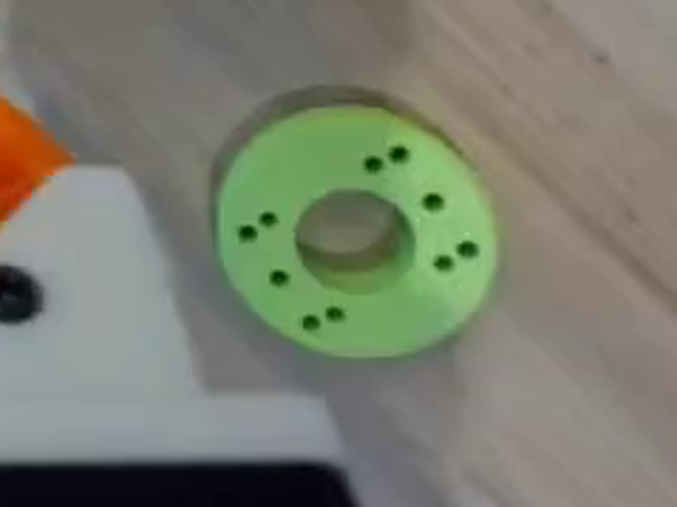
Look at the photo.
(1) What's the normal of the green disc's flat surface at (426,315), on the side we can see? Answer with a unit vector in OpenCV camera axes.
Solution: (0.08, 0.35, -0.93)
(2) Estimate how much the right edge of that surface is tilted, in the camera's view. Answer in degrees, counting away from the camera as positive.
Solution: 9
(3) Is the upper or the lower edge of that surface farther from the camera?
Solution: Lower.
